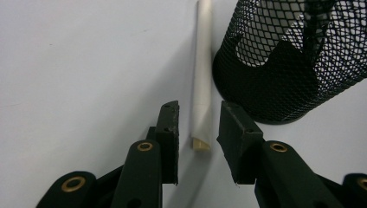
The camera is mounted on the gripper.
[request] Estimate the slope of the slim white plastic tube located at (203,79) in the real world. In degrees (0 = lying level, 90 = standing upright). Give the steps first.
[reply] Ends: upper (205,0); lower (201,150)
Axis, lower to upper (right, down, forward): [0.07, -0.89, 0.44]
Up: [0.08, -0.41, -0.91]
Result: 2 degrees
